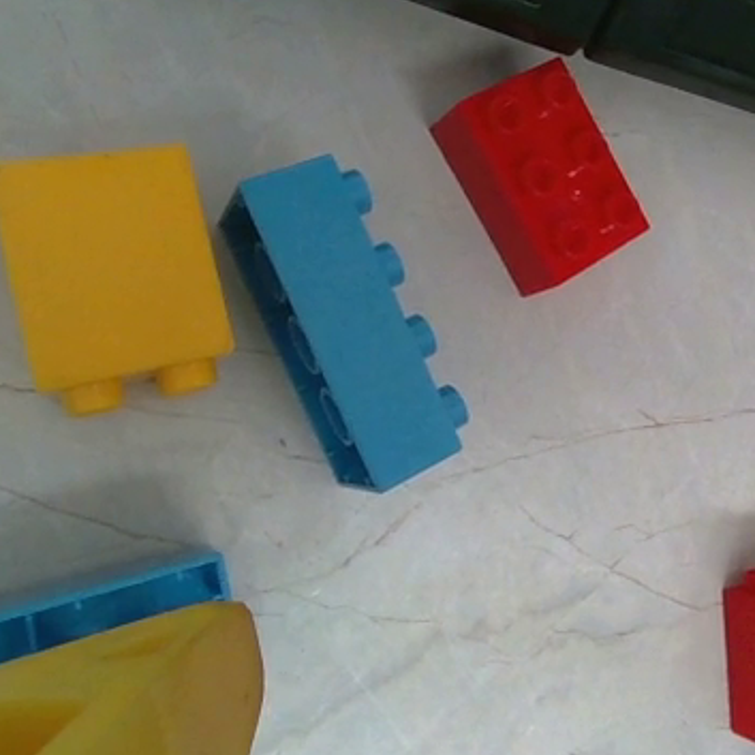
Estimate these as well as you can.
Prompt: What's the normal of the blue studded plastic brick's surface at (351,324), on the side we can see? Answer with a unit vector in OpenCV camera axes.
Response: x=0.28, y=-0.06, z=-0.96

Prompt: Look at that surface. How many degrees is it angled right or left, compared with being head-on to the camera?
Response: 14° right

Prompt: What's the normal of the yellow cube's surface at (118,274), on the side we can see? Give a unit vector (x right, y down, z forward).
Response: x=0.28, y=-0.06, z=-0.96

